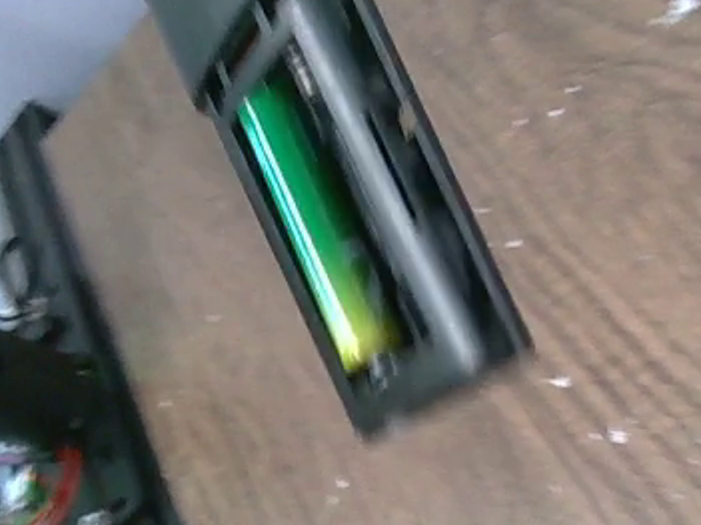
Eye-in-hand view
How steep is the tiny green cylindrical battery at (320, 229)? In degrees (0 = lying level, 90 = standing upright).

23°

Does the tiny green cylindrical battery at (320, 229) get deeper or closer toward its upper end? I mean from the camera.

deeper

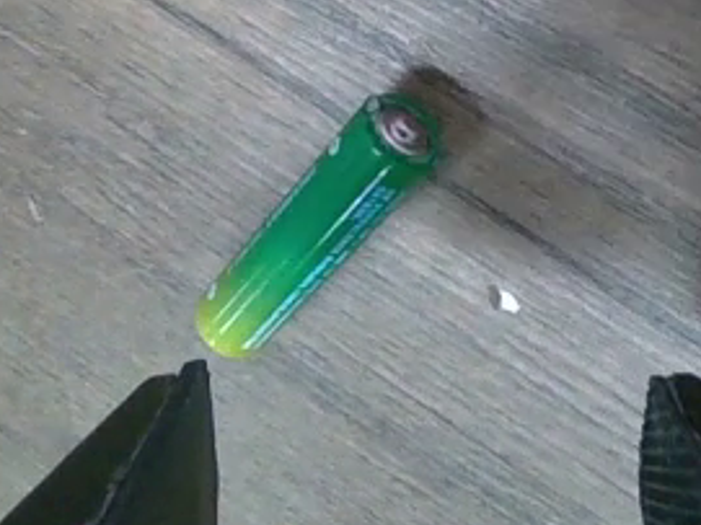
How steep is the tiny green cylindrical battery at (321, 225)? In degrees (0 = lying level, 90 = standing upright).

2°

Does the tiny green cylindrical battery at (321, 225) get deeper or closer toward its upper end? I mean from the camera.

closer

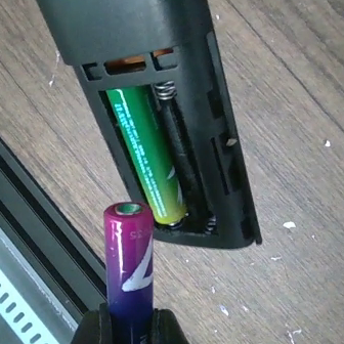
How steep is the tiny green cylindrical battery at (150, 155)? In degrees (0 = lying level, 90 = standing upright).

18°

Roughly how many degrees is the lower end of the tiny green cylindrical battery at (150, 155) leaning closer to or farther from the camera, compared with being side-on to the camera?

farther by 24°

